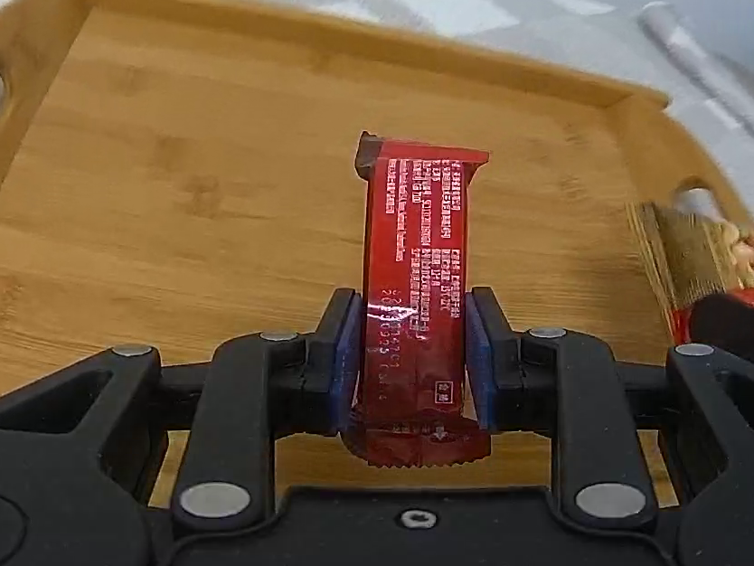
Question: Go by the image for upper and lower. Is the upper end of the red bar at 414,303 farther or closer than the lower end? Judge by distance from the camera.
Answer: Farther.

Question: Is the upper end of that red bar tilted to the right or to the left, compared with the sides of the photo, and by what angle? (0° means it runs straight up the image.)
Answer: To the right by 1 degree.

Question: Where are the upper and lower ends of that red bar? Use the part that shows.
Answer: 418,135 and 410,469

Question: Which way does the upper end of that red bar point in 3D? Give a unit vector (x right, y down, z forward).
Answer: x=0.05, y=-0.92, z=0.38

